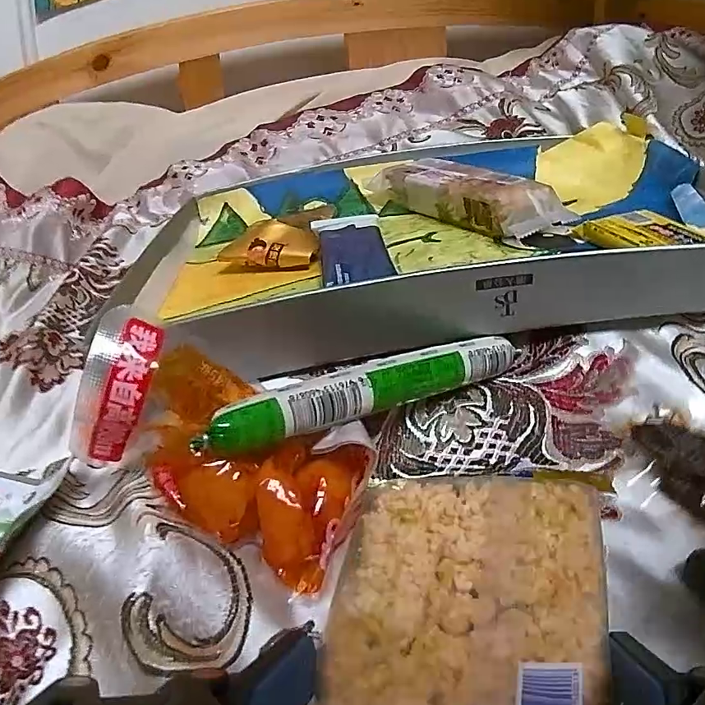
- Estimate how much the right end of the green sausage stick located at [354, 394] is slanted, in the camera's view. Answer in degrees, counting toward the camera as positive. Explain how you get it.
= Ends: right [516, 348]; left [194, 446]
Axis, left to right (right, down, forward): (0.84, -0.21, 0.50)
Result: -32
